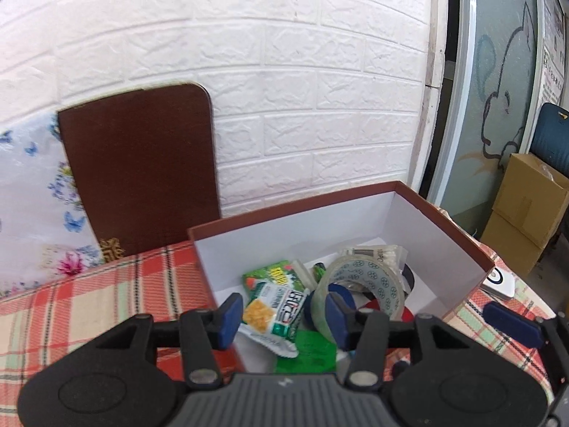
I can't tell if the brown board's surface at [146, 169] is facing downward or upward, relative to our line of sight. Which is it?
down
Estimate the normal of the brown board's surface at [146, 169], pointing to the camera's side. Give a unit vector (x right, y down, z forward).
[0.45, 0.45, -0.77]
